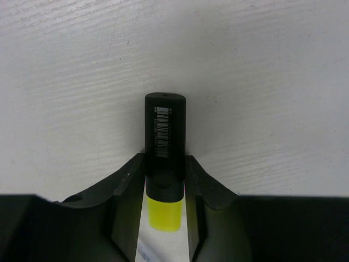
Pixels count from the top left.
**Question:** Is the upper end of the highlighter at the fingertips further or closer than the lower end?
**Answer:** Closer.

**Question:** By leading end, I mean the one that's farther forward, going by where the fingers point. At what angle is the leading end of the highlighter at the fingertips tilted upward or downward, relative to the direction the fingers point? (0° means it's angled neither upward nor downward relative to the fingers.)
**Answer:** Up by 64 deg.

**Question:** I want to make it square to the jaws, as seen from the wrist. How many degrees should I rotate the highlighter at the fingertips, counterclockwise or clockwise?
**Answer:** 0 deg.

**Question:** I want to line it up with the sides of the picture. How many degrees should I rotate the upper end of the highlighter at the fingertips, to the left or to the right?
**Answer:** Turn it right by 1 deg.

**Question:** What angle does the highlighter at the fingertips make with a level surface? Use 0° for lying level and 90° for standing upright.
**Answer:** 4 deg.

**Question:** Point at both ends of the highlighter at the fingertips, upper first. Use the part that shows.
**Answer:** (x=164, y=92) and (x=165, y=231)

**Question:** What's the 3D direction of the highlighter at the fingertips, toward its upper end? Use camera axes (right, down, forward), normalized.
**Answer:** (0.01, -0.92, -0.40)

